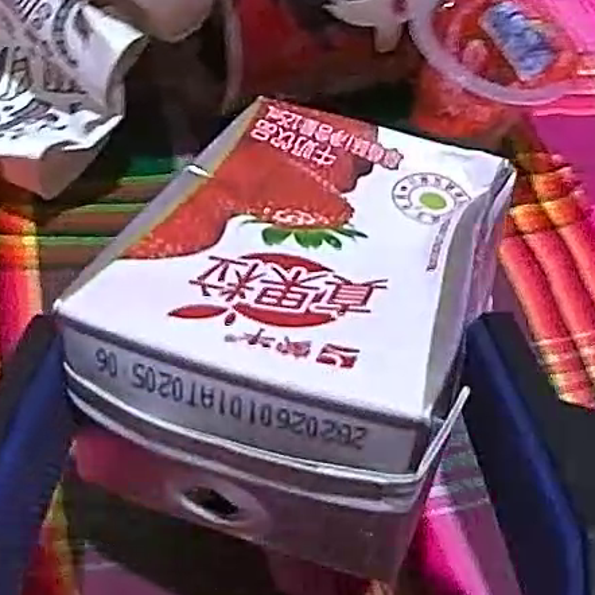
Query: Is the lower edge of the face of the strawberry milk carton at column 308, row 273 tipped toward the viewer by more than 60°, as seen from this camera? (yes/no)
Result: no
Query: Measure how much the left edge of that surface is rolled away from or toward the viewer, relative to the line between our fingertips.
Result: toward the viewer by 5°
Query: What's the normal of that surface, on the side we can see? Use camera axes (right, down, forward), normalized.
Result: [0.12, -0.74, -0.66]
